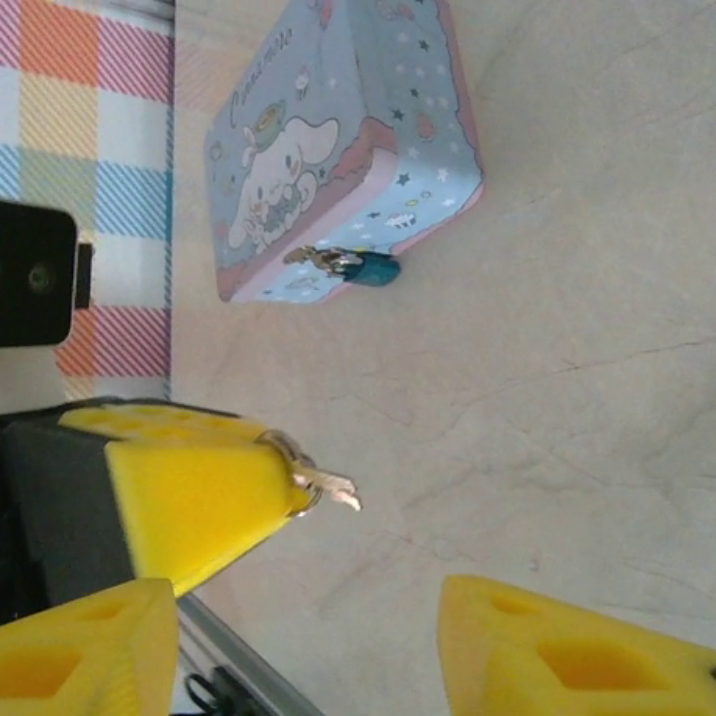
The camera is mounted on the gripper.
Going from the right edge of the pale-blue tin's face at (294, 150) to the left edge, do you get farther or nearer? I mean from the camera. farther
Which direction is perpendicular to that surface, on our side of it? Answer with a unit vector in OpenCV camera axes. [-0.80, 0.00, -0.60]
